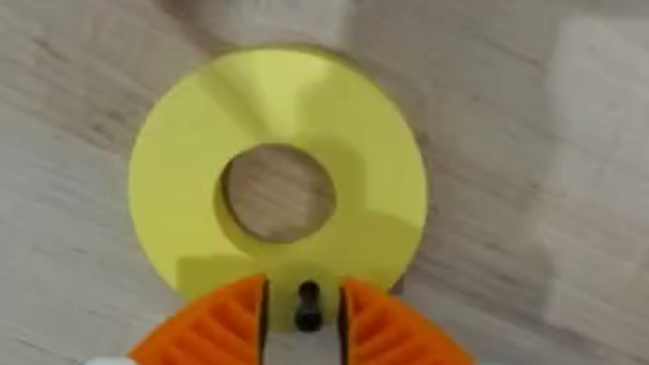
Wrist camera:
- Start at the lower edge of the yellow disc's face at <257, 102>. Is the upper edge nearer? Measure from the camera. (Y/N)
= Y
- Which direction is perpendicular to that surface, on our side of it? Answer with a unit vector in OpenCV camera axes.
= (-0.02, 0.30, -0.95)
